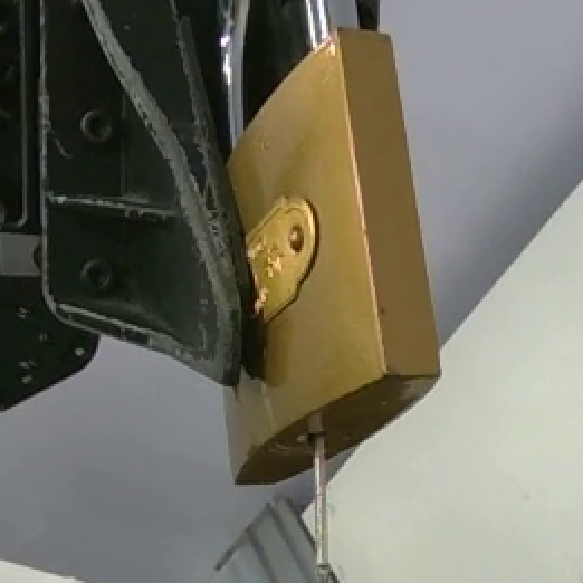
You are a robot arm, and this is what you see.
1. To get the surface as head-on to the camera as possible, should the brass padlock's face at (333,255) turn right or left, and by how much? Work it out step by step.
Normal (right, down, forward): [-0.86, -0.09, -0.50]
Result: Turn it right by 57°.
